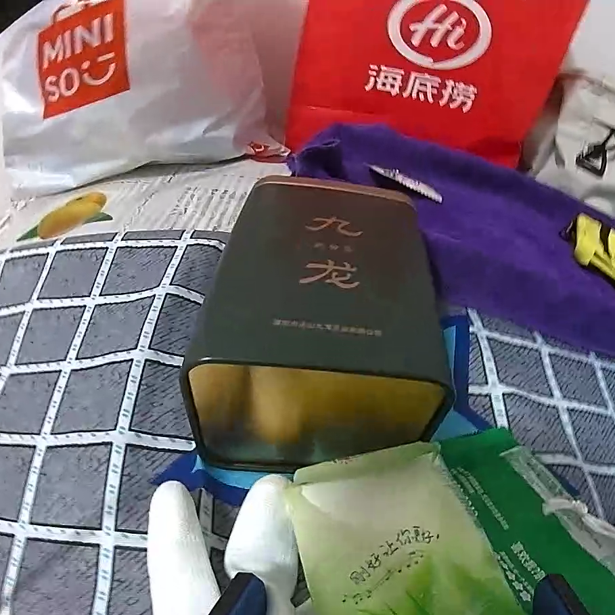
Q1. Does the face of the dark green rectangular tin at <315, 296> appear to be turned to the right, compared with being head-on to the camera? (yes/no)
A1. Yes.

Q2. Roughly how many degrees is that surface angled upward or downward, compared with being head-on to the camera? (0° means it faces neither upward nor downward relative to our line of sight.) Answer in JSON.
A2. {"direction": "up", "degrees": 50}

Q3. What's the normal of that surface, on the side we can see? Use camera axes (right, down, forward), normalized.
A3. (0.09, -0.74, -0.67)

